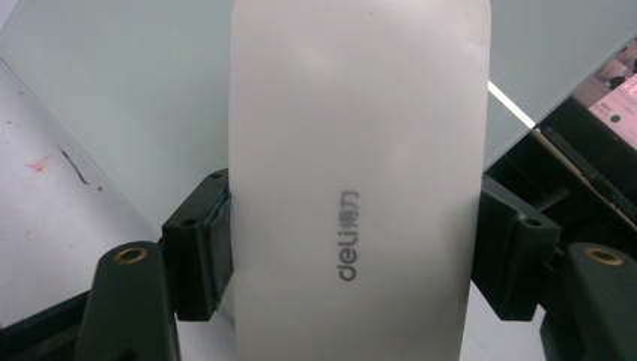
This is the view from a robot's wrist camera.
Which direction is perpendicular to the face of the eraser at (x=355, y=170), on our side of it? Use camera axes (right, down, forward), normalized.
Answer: (-0.07, 0.12, -0.99)
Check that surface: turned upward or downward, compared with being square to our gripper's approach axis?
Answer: upward
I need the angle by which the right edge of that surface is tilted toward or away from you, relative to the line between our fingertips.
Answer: 4 degrees toward me
